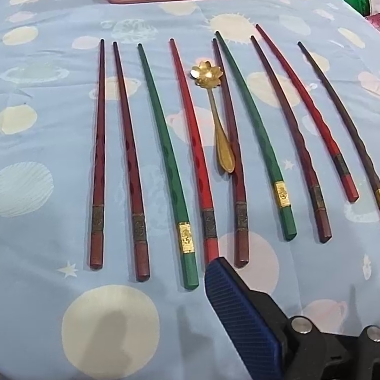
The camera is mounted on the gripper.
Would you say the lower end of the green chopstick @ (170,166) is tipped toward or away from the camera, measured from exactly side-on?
toward the camera

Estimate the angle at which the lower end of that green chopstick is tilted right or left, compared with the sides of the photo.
12° right

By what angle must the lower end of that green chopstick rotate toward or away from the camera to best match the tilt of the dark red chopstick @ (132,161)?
0°

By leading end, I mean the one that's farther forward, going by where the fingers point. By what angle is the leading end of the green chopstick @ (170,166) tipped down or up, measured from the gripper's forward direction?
37° up

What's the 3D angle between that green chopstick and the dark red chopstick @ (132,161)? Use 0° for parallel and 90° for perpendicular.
0°

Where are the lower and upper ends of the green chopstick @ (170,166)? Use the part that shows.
(192,289) and (138,44)

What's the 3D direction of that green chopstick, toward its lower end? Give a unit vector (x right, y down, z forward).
x=0.20, y=0.83, z=-0.52

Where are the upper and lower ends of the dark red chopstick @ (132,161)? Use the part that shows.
(114,42) and (143,280)

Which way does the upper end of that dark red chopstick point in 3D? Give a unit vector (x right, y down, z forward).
x=-0.19, y=-0.83, z=0.53

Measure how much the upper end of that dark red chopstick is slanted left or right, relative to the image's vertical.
7° left

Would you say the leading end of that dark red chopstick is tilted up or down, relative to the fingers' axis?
up

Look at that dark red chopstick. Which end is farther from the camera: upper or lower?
the upper end

